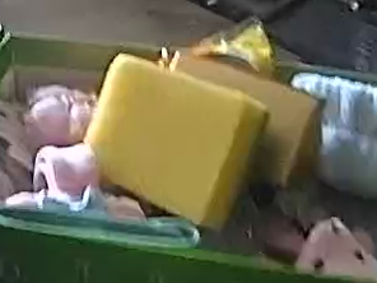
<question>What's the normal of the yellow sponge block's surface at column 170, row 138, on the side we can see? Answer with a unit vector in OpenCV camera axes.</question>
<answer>x=-0.52, y=-0.23, z=-0.82</answer>
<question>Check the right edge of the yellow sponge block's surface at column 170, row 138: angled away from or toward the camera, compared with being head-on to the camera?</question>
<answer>toward the camera</answer>
